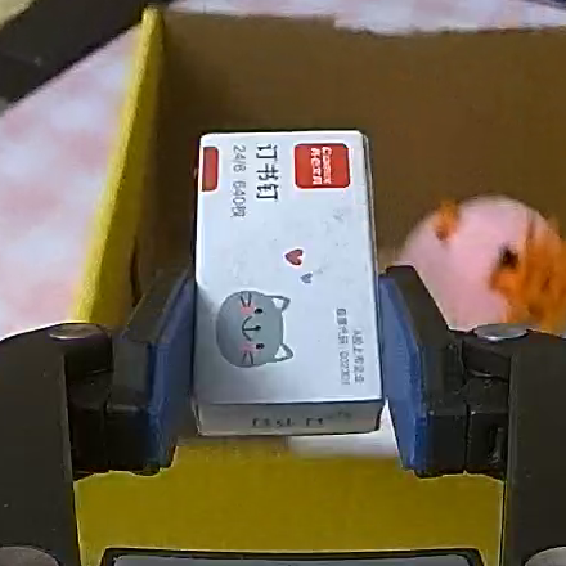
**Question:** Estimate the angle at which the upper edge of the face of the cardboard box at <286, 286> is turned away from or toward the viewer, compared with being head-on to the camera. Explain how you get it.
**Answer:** Normal (right, down, forward): x=-0.05, y=-0.51, z=-0.86
Result: away by 31 degrees

